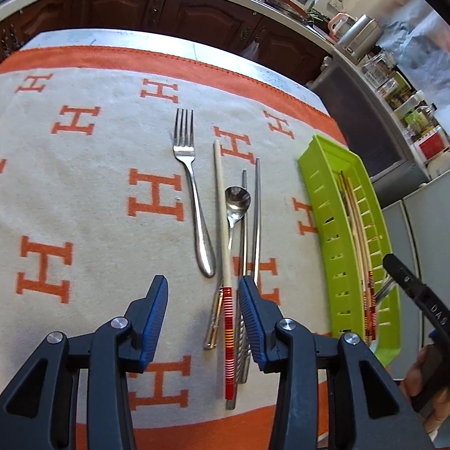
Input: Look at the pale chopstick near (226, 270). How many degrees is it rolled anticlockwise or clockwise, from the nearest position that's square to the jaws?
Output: 1° anticlockwise
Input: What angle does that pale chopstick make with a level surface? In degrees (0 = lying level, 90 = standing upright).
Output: 4°
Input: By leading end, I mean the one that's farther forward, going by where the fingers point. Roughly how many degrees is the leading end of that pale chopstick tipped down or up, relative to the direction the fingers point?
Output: 50° up
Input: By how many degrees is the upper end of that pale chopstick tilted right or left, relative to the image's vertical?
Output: 3° left
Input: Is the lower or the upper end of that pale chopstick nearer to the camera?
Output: the lower end
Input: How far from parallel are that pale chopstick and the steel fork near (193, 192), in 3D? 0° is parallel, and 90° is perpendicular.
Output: 12°
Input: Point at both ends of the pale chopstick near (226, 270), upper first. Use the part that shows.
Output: (216, 139) and (230, 399)
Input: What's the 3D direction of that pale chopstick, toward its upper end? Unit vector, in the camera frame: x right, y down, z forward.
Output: [-0.07, -0.90, 0.42]
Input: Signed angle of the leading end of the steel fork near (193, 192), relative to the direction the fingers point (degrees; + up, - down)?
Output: 56
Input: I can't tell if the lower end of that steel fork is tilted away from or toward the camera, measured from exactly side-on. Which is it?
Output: toward the camera
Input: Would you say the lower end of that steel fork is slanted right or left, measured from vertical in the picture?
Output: right
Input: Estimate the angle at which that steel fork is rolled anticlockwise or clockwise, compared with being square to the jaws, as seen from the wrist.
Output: 13° anticlockwise
